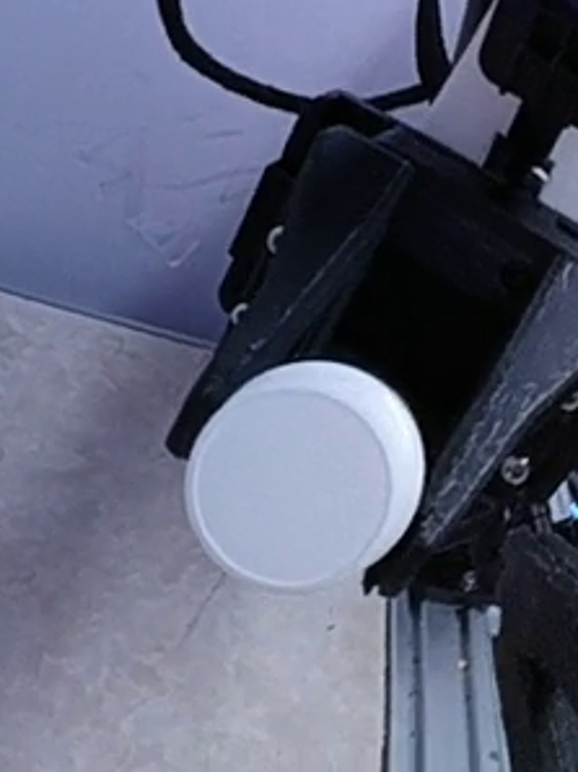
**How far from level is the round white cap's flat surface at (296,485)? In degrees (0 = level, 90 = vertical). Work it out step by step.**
Normal (right, down, forward): (-0.13, 0.07, -0.99)
Up: (0.26, -0.82, -0.51)
Result: 66°

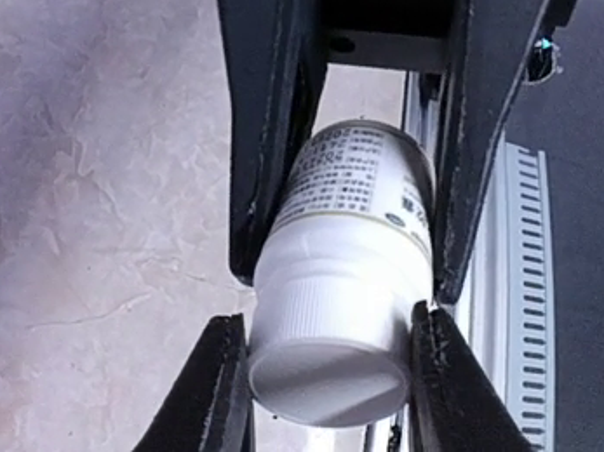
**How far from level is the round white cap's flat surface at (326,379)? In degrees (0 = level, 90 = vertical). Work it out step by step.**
Normal (right, down, forward): (-0.07, 0.61, -0.79)
Up: (0.27, -0.40, -0.88)
Result: 65°

